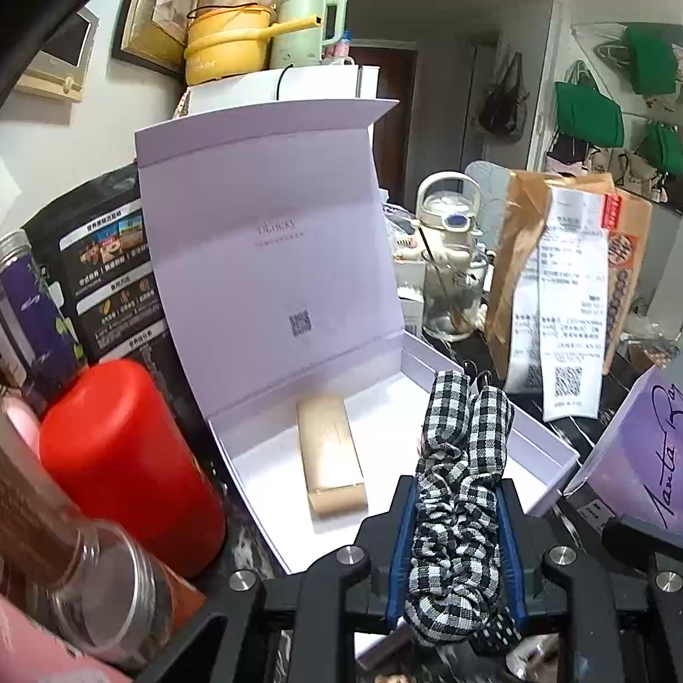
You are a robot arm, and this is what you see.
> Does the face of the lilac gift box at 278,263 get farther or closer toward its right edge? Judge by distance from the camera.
farther
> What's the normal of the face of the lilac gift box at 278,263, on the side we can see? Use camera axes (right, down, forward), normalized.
x=0.45, y=0.11, z=-0.89
